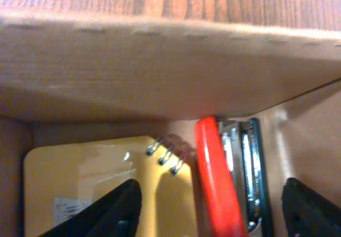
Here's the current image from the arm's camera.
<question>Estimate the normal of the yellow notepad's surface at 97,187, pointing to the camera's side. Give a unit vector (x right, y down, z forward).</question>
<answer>(0.09, -0.19, -0.98)</answer>
